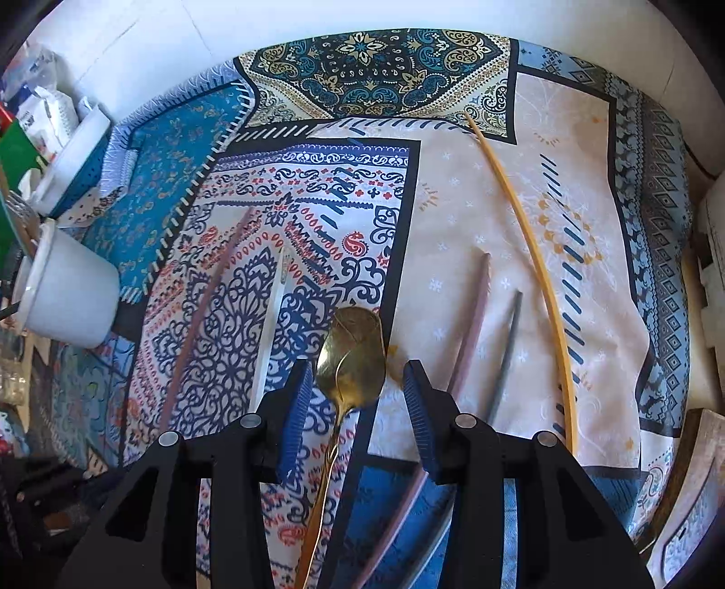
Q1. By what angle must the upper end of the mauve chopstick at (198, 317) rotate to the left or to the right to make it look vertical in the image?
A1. turn it 22° left

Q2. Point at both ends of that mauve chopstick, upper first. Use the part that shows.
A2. (252, 207) and (161, 433)

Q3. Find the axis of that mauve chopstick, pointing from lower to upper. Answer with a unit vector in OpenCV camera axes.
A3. (0.35, -0.90, 0.24)

